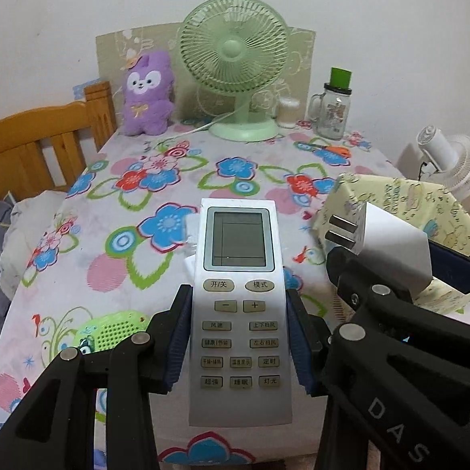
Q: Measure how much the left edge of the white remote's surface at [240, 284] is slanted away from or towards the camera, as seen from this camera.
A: towards the camera by 4 deg
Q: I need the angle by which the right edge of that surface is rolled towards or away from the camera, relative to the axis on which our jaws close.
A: away from the camera by 2 deg
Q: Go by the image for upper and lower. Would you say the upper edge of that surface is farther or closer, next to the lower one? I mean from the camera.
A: farther
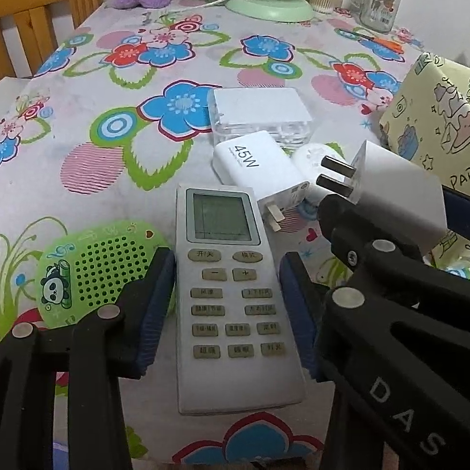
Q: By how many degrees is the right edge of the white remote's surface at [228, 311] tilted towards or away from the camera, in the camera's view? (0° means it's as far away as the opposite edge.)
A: away from the camera by 6 deg
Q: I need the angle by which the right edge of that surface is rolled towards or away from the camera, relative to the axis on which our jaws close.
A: away from the camera by 4 deg
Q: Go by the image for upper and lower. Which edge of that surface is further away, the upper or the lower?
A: the upper edge
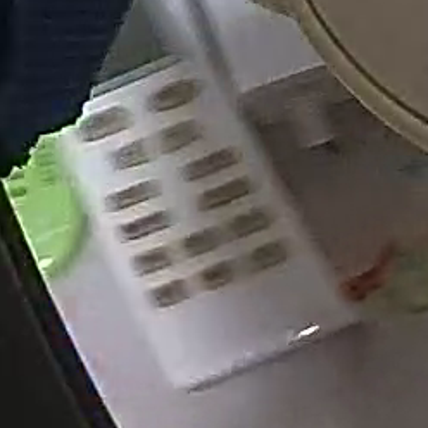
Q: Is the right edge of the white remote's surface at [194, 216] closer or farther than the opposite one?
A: closer
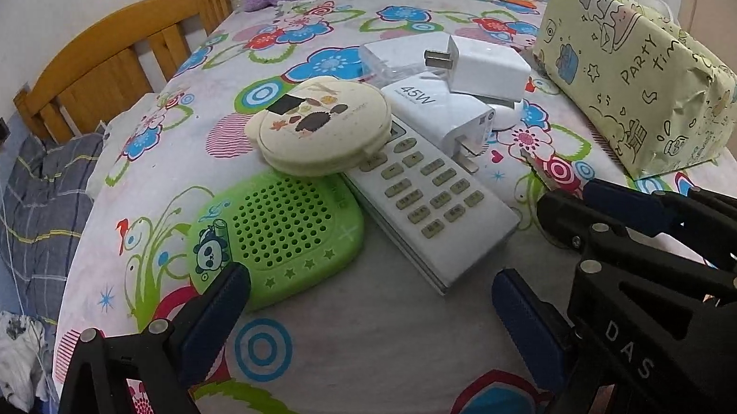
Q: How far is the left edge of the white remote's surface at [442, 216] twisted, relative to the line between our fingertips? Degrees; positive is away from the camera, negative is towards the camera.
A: 5
